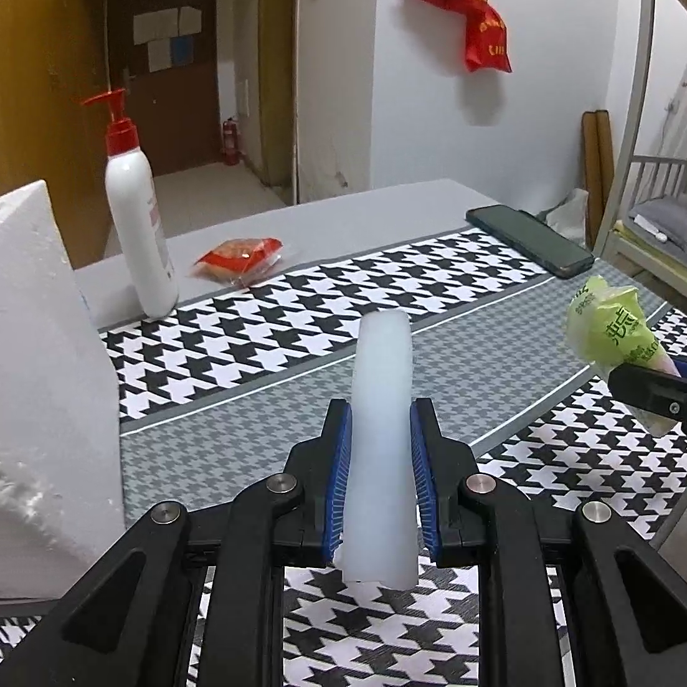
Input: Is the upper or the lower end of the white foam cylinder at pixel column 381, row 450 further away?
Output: the upper end
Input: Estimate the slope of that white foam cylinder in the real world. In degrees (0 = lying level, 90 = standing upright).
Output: 8 deg
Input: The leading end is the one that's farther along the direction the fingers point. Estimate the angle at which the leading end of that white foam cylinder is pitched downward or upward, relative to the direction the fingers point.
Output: upward by 30 deg
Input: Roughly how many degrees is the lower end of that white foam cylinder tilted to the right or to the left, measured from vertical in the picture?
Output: to the left by 2 deg
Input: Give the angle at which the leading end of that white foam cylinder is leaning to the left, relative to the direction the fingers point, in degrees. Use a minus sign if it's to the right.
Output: -3
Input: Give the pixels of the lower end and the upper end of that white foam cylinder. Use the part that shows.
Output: column 376, row 589 and column 386, row 310
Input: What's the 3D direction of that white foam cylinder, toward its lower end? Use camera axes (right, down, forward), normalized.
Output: x=-0.10, y=0.77, z=-0.63
